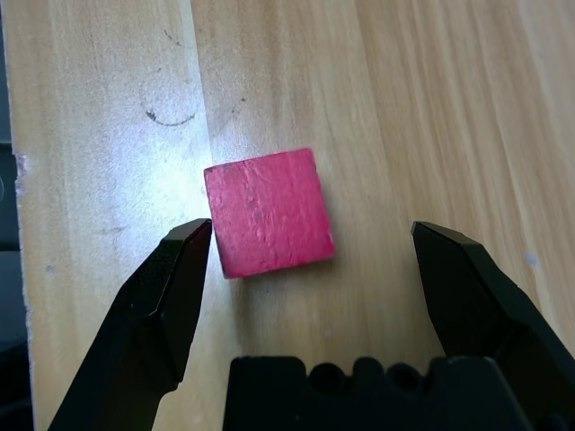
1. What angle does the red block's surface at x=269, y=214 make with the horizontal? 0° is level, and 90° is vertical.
1 degree
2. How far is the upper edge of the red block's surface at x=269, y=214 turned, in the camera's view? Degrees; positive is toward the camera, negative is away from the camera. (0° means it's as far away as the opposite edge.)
-7
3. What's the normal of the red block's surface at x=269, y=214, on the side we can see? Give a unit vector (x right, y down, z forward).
[0.01, -0.12, -0.99]
